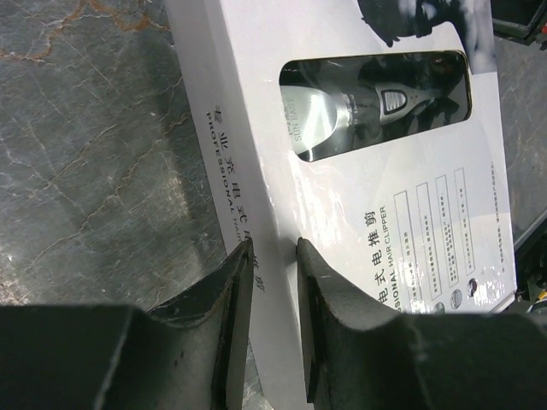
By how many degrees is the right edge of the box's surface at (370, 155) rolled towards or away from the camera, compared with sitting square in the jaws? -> away from the camera by 32 degrees
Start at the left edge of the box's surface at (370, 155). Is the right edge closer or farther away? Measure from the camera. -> farther away
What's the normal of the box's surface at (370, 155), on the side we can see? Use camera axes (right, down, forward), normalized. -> (0.51, 0.01, -0.86)
